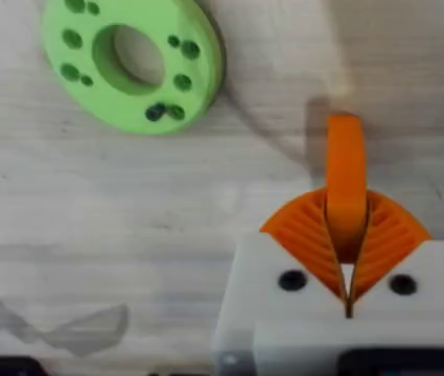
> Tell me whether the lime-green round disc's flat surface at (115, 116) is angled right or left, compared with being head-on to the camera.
Left
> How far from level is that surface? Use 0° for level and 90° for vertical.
0 degrees
